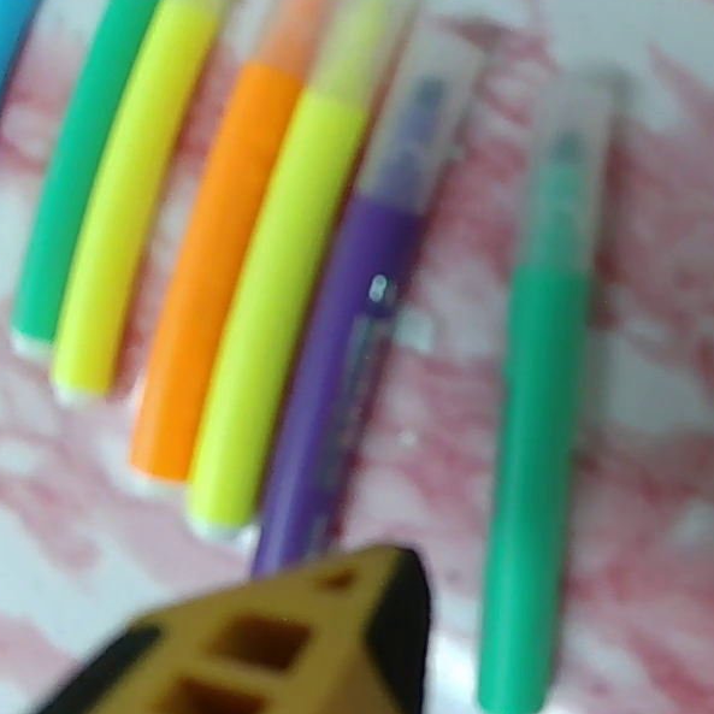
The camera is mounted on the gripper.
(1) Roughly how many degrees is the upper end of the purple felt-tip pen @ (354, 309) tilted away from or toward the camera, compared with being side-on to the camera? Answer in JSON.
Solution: {"direction": "toward", "degrees": 4}
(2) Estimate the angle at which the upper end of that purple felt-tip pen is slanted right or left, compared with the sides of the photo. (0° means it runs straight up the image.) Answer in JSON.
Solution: {"direction": "right", "degrees": 17}
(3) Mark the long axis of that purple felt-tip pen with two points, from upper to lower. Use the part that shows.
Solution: (449, 32) and (283, 584)
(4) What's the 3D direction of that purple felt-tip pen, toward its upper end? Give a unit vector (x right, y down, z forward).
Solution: (0.30, -0.95, -0.12)
